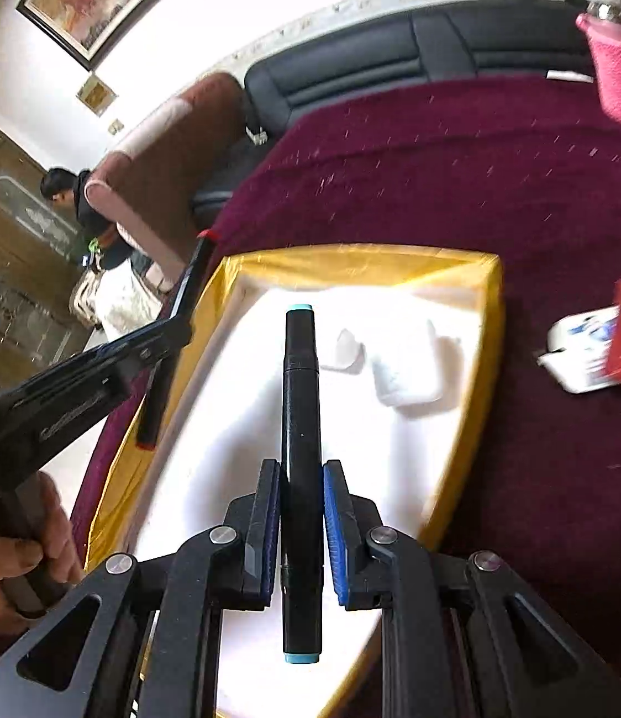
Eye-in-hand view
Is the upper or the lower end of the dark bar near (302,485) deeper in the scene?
Upper.
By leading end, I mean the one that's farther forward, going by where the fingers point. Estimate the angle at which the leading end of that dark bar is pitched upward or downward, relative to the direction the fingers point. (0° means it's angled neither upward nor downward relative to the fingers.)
Up by 41°.
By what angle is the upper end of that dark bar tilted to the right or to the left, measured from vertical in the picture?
0°.
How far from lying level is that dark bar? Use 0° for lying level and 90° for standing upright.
5°.
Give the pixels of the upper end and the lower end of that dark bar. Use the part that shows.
(301,305) and (301,663)
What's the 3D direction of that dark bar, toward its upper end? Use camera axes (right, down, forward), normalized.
x=-0.02, y=-0.79, z=0.61
